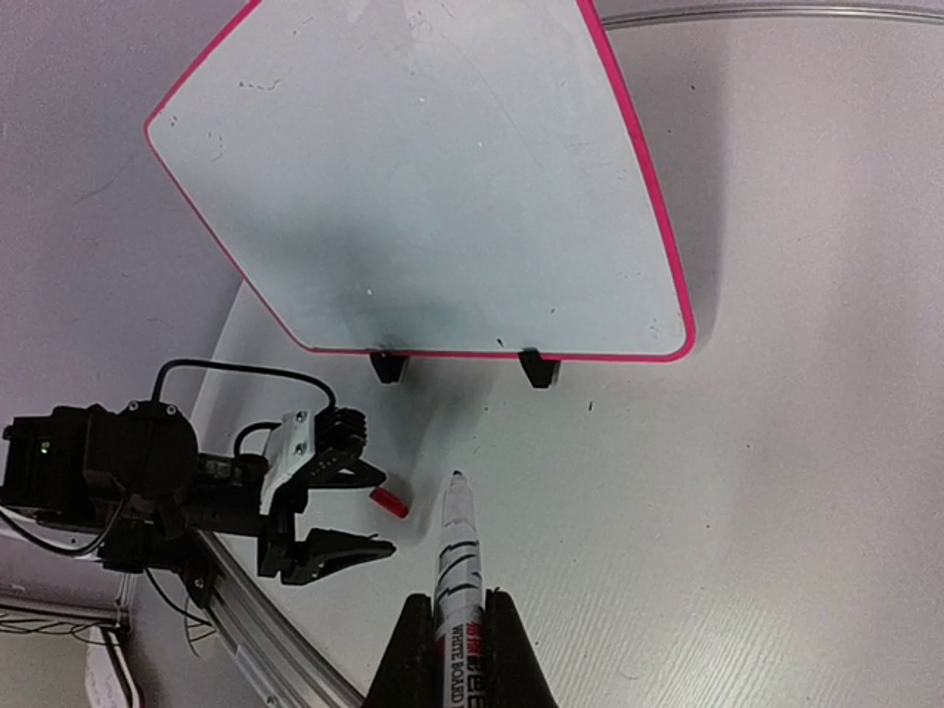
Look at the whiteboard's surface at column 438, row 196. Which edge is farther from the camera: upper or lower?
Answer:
lower
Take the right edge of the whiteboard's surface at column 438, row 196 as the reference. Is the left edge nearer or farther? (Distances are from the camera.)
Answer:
farther
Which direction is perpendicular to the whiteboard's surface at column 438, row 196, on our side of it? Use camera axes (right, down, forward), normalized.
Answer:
x=-0.42, y=0.71, z=-0.56
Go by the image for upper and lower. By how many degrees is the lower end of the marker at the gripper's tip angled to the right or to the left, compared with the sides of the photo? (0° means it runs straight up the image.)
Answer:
right by 1 deg
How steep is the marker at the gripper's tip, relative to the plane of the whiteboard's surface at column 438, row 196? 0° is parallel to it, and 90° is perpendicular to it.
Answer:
43 deg
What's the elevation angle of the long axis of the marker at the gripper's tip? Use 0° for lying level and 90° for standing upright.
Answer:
41 deg
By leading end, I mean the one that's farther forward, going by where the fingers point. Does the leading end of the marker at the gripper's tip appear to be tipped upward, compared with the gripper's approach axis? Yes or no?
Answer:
no
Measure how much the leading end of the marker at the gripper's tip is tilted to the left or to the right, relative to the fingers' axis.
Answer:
left by 1 deg
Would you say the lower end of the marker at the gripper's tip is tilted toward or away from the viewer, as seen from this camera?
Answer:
toward
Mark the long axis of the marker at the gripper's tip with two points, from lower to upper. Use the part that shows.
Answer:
column 462, row 707 and column 457, row 472
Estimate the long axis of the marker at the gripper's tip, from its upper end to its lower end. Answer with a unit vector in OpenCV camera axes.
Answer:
x=0.04, y=0.22, z=-0.97
